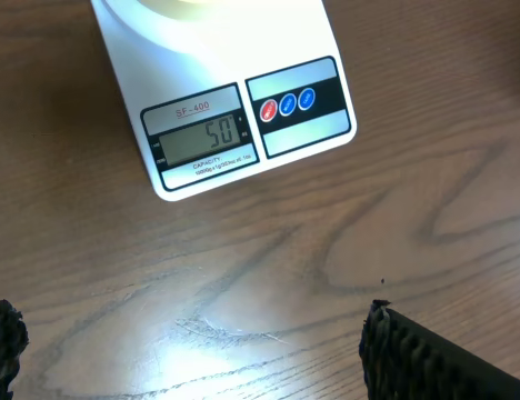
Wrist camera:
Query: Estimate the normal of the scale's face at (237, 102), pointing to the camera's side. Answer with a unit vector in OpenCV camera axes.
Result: (0.35, 0.07, -0.94)
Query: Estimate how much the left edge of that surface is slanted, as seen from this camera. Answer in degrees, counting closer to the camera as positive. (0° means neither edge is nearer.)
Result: 17
